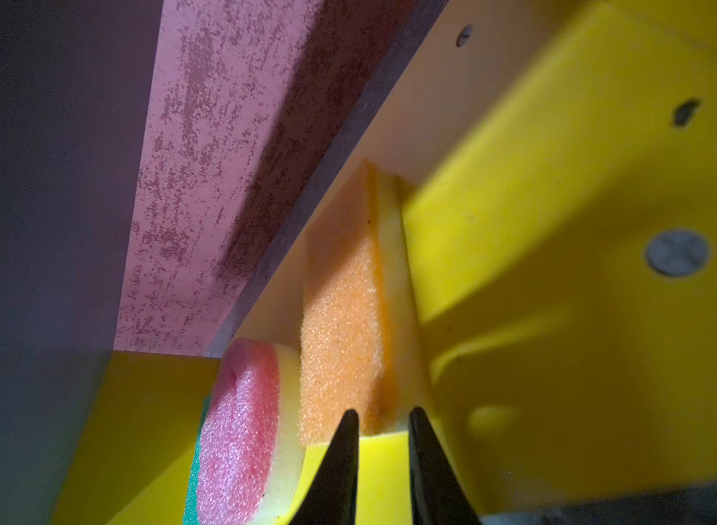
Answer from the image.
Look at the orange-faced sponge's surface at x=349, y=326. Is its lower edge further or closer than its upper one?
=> Closer.
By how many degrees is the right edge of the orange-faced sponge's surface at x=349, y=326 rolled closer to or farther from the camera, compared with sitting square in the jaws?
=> 51 degrees closer to the camera.
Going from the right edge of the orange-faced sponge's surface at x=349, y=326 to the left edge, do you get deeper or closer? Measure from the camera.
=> Deeper.
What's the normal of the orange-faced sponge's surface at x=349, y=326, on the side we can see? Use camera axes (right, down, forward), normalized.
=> [-0.81, -0.24, -0.53]
